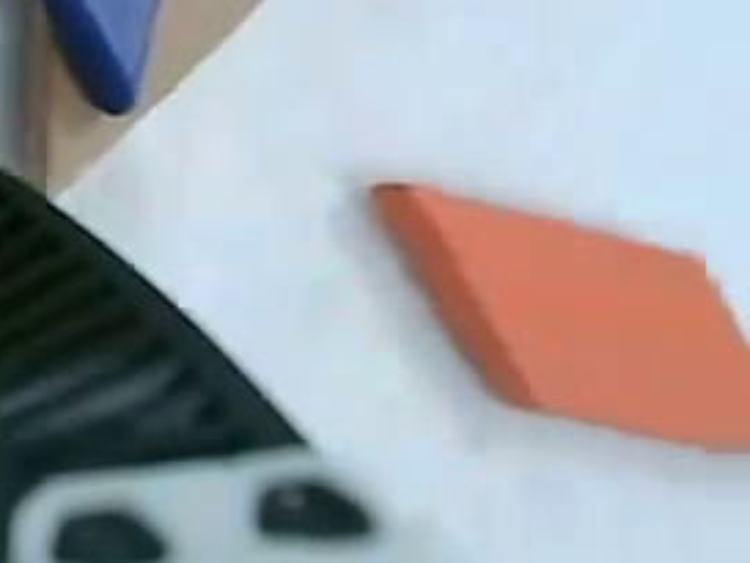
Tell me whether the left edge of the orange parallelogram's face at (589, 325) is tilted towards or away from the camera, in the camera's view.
Towards.
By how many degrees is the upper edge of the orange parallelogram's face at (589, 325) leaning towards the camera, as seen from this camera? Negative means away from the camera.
-4
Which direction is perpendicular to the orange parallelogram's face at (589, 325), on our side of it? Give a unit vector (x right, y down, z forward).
(0.58, -0.06, -0.81)
